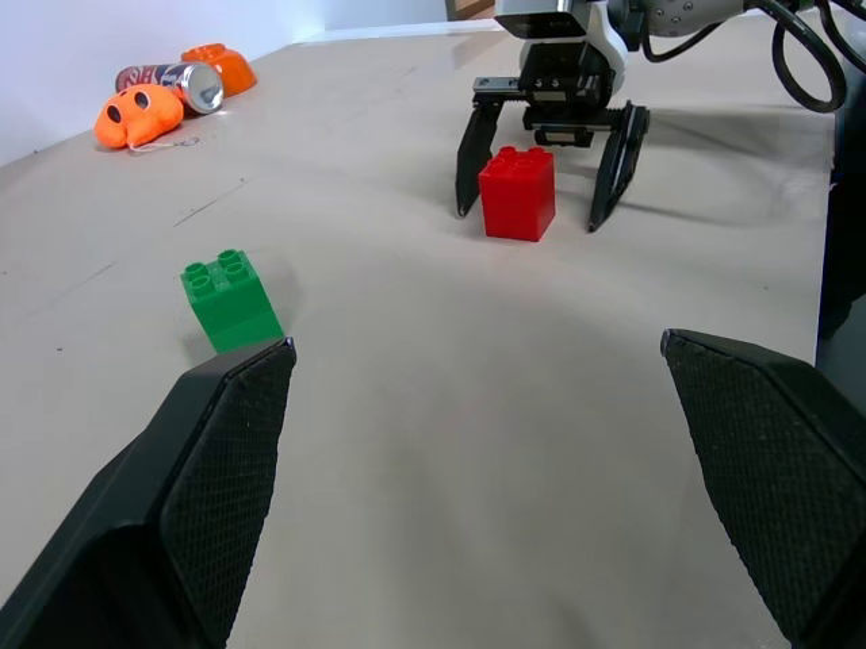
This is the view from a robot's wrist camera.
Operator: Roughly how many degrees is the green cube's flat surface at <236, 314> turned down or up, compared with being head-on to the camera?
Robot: 24 degrees down
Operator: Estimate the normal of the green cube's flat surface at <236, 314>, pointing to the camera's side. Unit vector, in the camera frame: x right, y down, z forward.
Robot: [0.45, 0.41, -0.79]
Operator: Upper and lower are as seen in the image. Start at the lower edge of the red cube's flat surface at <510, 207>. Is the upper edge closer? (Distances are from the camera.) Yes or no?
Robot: yes
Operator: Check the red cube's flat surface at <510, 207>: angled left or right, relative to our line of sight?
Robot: left
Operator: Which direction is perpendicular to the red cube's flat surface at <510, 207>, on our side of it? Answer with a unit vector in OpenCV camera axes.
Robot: [-0.45, 0.60, -0.67]
